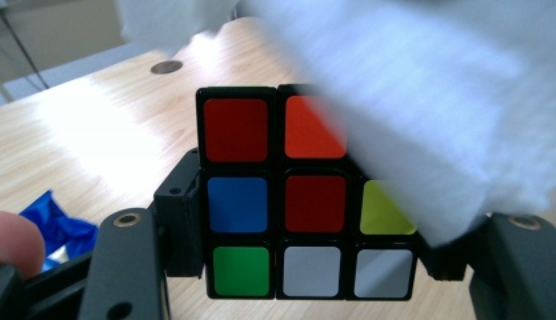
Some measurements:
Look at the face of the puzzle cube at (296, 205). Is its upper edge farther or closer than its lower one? Closer.
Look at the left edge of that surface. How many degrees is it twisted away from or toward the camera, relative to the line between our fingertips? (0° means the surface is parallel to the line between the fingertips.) Away by 2°.
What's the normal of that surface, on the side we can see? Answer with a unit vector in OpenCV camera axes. [-0.01, 0.17, -0.99]
